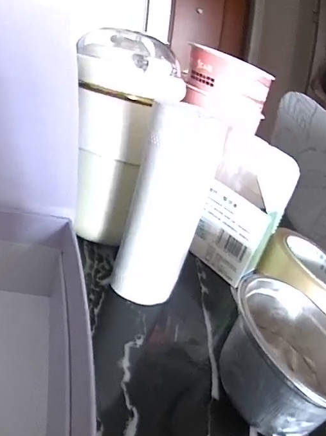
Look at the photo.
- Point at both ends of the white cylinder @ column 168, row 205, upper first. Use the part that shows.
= column 197, row 106 and column 131, row 302
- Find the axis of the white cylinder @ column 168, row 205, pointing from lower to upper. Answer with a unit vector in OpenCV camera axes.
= (0.35, -0.86, -0.37)
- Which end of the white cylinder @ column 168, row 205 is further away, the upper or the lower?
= the lower end
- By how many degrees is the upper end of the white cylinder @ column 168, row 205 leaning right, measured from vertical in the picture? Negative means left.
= 19
